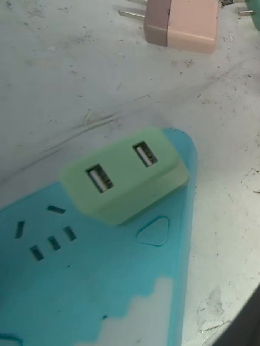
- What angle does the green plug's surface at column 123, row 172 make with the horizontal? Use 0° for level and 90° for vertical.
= 9 degrees.
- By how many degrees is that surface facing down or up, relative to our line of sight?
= 14 degrees up.
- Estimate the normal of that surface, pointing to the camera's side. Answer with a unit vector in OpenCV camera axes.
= [-0.20, -0.23, -0.95]
